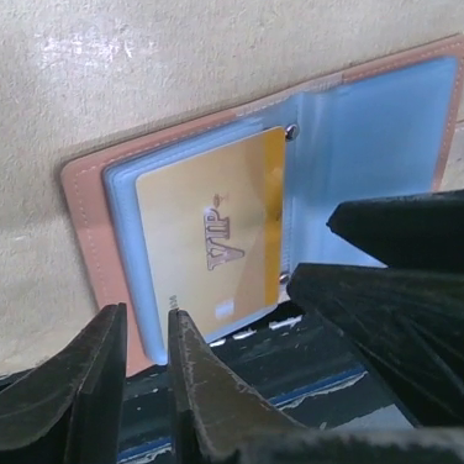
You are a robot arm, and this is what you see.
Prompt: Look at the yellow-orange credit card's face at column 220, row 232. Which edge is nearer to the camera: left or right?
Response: Left.

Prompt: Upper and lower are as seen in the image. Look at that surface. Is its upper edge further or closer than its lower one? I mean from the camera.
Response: Closer.

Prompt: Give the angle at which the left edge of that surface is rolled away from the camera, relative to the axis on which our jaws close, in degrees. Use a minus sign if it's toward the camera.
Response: -24

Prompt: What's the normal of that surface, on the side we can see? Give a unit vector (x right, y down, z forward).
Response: [0.49, 0.54, -0.69]

